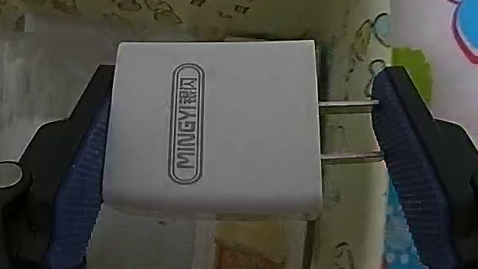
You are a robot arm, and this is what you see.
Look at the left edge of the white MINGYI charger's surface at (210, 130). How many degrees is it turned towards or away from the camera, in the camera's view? Away by 8°.
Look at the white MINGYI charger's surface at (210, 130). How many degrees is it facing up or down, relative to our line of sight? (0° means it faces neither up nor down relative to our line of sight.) Up by 15°.
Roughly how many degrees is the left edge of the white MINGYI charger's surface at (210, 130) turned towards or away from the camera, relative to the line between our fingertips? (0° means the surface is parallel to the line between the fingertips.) Away by 3°.
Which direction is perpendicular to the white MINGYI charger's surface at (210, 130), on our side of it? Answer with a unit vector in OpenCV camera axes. (-0.08, -0.25, -0.96)
